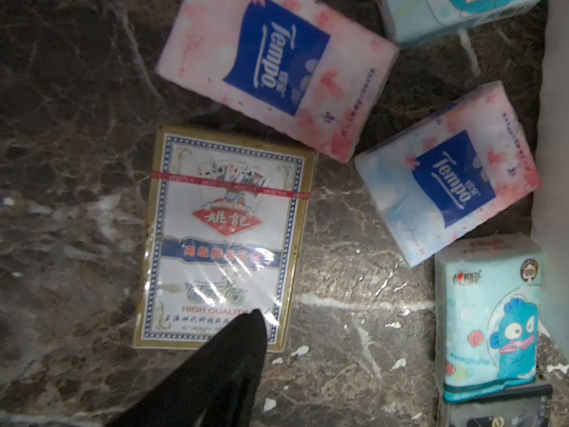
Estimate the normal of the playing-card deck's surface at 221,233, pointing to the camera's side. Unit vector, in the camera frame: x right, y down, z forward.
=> [-0.20, 0.29, -0.93]
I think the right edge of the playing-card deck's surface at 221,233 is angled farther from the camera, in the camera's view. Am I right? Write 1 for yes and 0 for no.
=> 0
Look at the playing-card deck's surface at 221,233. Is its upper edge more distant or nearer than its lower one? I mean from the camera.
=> nearer
